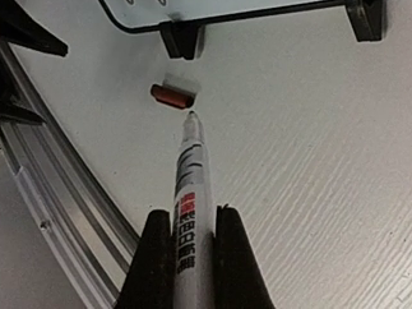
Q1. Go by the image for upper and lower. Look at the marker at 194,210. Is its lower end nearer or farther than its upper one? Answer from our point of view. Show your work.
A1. Ends: lower 194,308; upper 193,113
Axis, upper to lower (right, down, forward): (0.03, 0.40, -0.92)
Result: Nearer.

